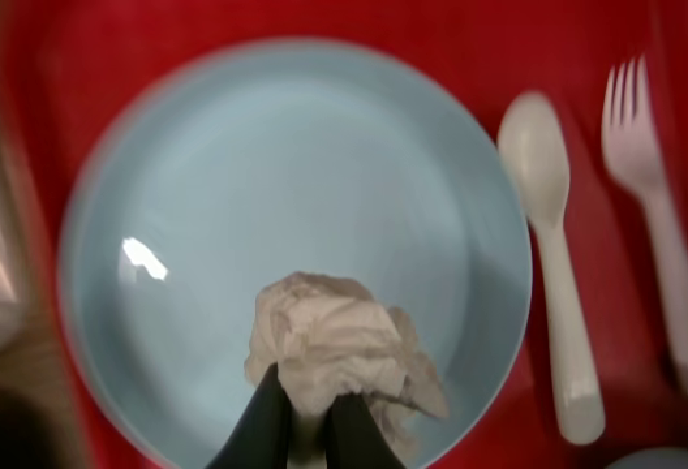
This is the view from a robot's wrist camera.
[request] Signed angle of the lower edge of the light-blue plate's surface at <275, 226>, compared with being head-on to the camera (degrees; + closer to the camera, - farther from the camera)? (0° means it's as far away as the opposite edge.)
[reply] -2
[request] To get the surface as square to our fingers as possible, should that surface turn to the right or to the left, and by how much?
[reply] turn it 4 deg to the left
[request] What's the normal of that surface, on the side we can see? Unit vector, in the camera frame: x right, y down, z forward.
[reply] [0.14, 0.05, -0.99]
